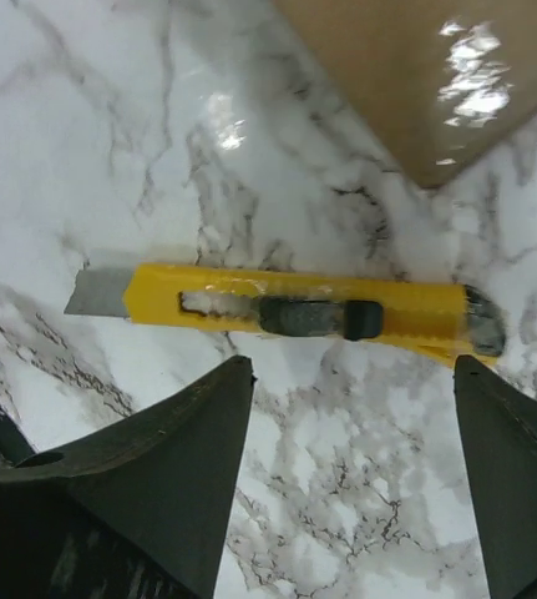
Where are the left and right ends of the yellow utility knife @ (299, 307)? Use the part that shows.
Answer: (68, 284) and (506, 328)
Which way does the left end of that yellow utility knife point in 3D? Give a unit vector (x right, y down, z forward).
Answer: x=-0.99, y=-0.10, z=0.12
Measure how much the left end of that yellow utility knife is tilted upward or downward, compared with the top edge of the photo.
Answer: 6 deg up
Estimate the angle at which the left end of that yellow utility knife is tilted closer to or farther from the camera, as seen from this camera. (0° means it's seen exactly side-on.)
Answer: 4 deg farther
